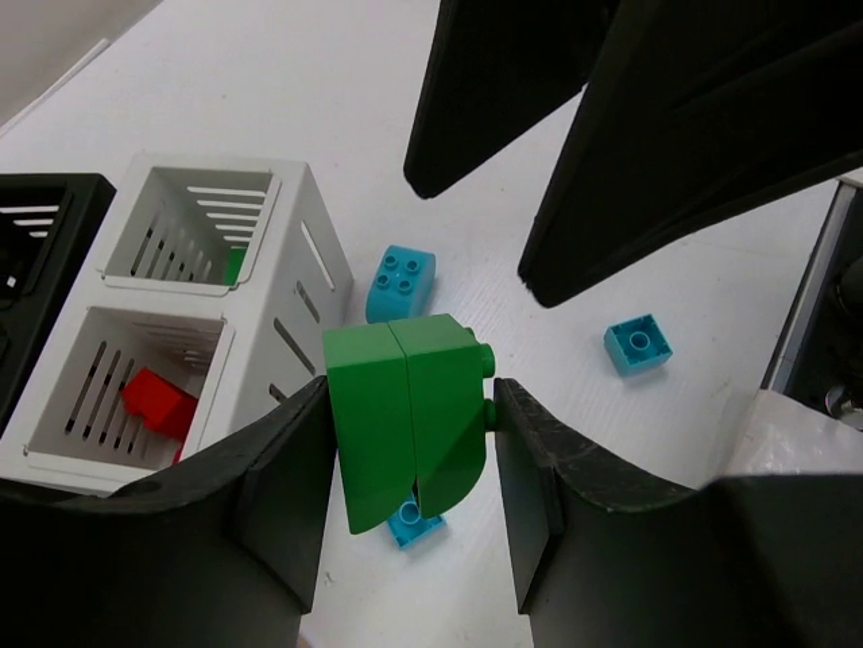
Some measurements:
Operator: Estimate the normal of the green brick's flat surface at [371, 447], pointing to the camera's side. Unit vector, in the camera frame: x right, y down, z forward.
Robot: x=0.21, y=0.30, z=-0.93
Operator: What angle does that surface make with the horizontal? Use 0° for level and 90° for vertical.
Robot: 47 degrees.
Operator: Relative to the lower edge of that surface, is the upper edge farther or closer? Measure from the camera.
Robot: Closer.
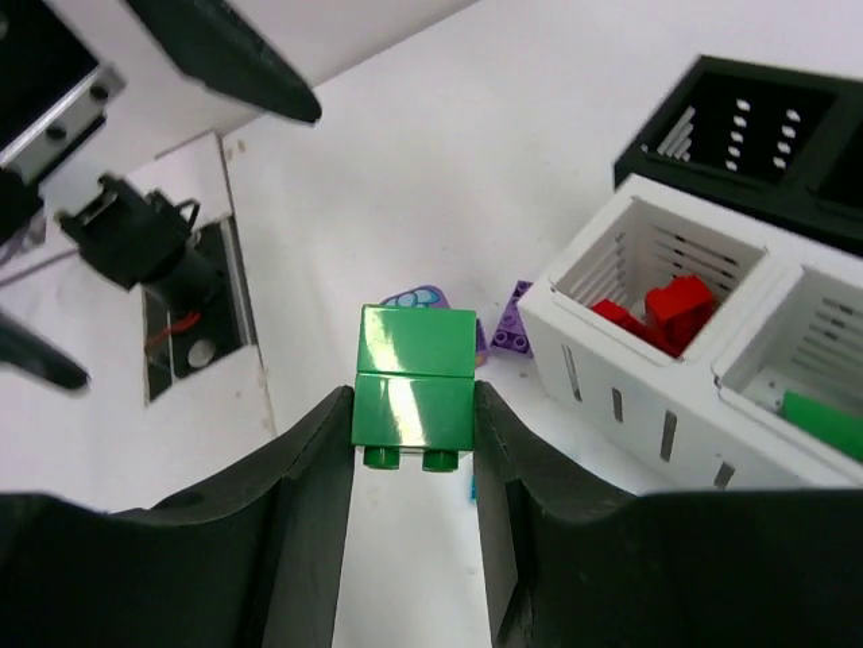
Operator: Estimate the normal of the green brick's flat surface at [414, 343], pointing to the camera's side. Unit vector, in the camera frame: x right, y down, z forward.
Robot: x=0.02, y=-0.32, z=-0.95
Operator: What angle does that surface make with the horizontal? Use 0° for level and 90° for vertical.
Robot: 23 degrees.
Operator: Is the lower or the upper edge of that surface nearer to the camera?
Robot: The lower edge.
